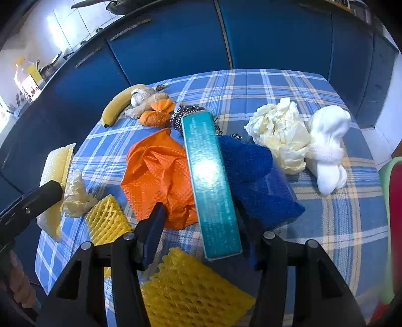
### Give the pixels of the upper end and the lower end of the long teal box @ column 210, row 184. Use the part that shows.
column 195, row 112 and column 225, row 257

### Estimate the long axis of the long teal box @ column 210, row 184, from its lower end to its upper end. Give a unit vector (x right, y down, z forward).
(-0.18, -0.93, 0.32)

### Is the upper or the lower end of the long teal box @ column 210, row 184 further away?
Upper.

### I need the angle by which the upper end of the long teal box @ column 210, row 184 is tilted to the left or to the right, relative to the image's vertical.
Left by 12 degrees.

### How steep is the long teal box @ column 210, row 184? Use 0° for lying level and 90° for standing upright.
18 degrees.

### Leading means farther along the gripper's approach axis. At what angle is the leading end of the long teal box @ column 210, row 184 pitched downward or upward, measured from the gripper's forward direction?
Up by 57 degrees.

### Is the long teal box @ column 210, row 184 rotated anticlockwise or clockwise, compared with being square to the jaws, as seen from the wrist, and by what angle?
Anticlockwise by 13 degrees.

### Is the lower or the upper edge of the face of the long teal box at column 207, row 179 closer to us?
Lower.

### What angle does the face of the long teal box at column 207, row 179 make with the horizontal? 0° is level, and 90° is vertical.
18 degrees.

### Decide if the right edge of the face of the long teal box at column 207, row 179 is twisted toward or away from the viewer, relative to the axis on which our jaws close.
Toward.

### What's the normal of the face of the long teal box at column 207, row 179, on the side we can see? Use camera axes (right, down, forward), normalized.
(-0.17, -0.30, -0.94)

